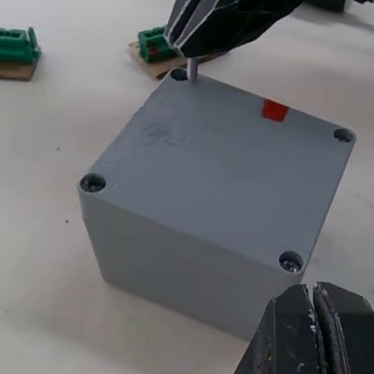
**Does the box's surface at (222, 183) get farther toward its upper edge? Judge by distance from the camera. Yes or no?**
Yes

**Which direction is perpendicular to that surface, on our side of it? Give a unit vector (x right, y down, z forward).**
x=0.01, y=-0.66, z=-0.75

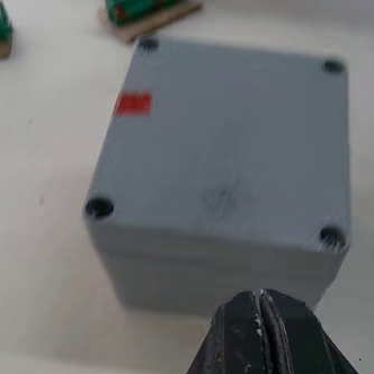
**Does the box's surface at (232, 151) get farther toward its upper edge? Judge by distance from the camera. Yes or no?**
Yes

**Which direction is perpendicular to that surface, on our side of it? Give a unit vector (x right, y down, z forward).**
x=-0.03, y=-0.61, z=-0.79

